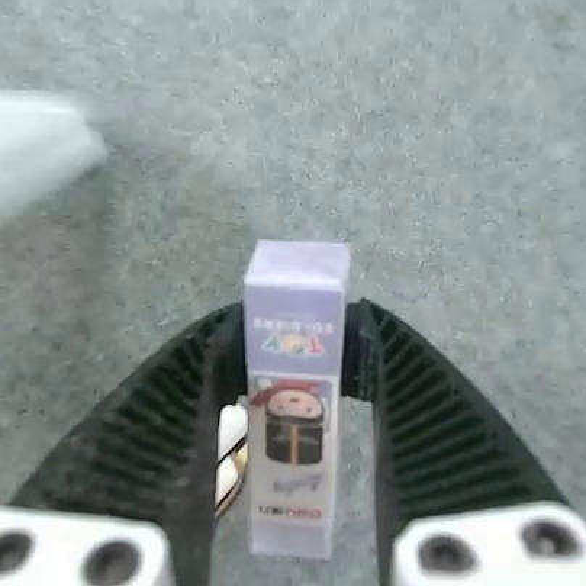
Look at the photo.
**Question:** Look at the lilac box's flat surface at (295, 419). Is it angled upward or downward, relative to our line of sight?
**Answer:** Down.

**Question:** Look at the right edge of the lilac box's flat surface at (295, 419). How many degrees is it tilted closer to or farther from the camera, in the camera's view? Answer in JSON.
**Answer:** {"direction": "closer", "degrees": 9}

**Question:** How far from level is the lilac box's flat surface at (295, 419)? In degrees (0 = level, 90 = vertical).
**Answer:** 34°.

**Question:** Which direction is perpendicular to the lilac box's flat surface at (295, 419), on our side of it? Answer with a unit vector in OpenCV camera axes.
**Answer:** x=-0.14, y=0.42, z=-0.90

